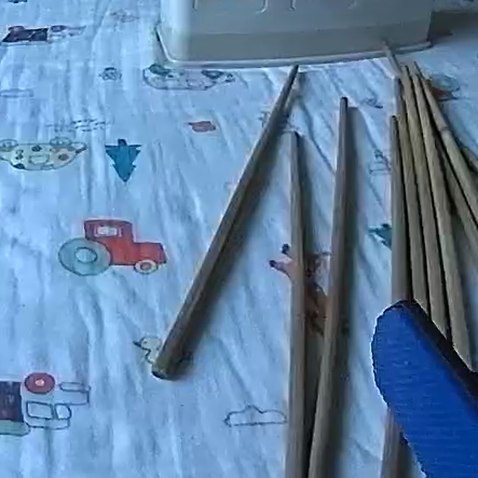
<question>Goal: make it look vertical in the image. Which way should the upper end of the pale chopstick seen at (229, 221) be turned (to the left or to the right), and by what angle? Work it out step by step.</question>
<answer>Ends: upper (296, 65); lower (156, 375)
Result: turn it left by 24 degrees</answer>
